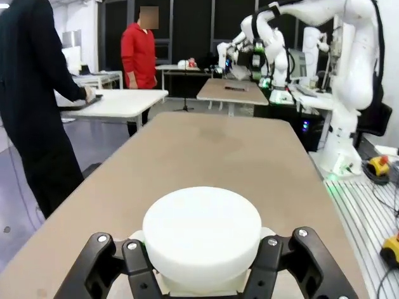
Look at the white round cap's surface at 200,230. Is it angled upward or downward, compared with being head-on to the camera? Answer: up
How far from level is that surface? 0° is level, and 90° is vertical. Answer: 5°
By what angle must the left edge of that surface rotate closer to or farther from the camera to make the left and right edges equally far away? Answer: turn it 4° closer to the camera
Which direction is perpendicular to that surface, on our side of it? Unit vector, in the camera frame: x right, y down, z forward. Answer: (-0.05, -0.88, -0.46)
